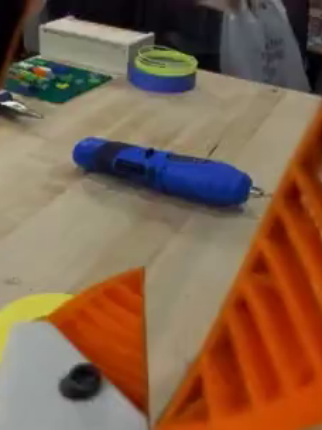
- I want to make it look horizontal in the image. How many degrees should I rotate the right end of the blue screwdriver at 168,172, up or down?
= Turn it up by 14 degrees
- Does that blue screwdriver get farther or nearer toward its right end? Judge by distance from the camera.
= Nearer
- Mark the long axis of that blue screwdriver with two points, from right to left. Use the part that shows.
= 263,195 and 74,149
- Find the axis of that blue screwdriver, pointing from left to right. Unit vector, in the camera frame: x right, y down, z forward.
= (0.93, 0.25, -0.28)
